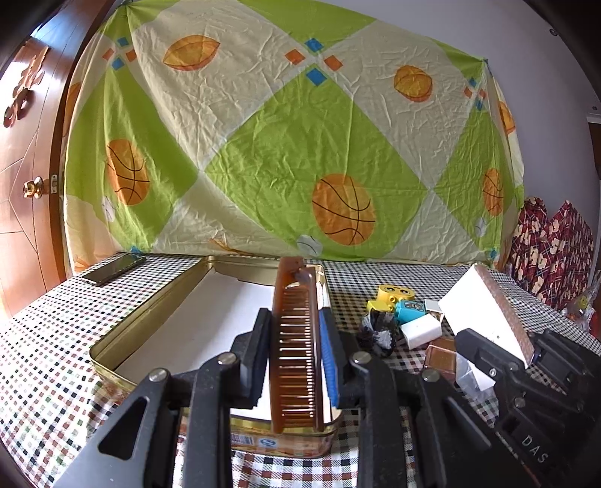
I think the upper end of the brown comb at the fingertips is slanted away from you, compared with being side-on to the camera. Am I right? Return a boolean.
true
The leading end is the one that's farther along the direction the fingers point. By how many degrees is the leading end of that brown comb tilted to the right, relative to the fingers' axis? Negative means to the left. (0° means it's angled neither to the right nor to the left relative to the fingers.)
1
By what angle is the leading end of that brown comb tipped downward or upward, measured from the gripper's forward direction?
upward by 36°
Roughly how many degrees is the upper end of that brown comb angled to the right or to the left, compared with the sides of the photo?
to the right by 1°
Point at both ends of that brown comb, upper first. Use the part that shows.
(295, 257) and (293, 433)
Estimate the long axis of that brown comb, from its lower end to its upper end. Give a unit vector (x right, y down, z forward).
x=-0.01, y=-0.75, z=0.66
